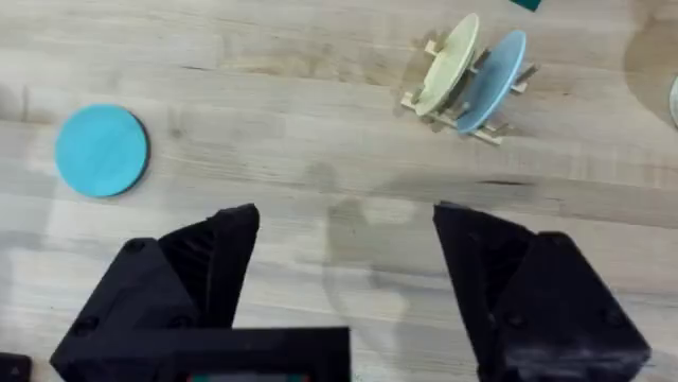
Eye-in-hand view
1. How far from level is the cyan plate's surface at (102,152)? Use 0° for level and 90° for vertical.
1°
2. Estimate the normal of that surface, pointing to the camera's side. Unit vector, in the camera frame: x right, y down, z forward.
(-0.07, -0.04, -1.00)
